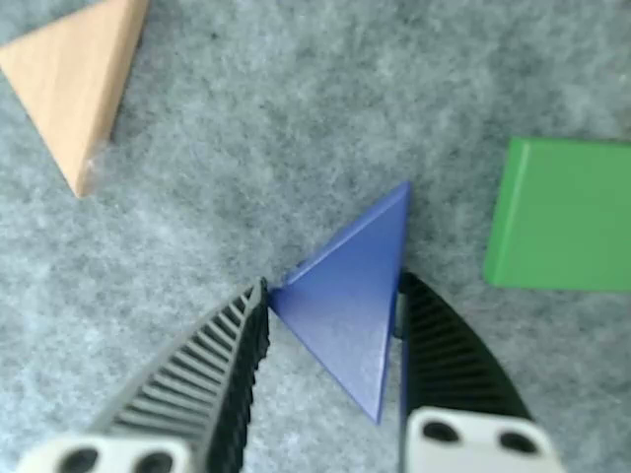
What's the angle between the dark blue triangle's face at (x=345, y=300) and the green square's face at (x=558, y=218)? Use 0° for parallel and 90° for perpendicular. 9°
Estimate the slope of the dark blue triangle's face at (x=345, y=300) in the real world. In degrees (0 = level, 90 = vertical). 10°
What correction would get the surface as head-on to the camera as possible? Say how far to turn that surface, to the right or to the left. turn it 6° right
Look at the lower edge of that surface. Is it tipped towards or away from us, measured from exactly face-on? away
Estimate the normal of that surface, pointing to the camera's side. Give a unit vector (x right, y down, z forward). (-0.16, 0.24, -0.96)
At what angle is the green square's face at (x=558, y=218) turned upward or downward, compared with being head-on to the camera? 19° down
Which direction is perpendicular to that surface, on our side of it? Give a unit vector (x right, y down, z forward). (-0.04, 0.33, -0.94)
